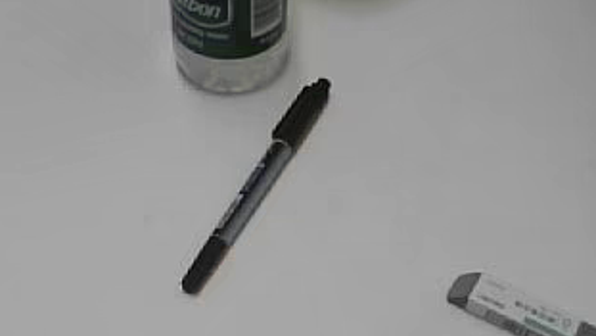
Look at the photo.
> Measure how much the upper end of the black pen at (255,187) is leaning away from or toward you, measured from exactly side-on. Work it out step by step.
Ends: upper (326,79); lower (187,292)
Axis, lower to upper (right, down, forward): [0.43, -0.68, 0.59]
Result: Away from me by 35°
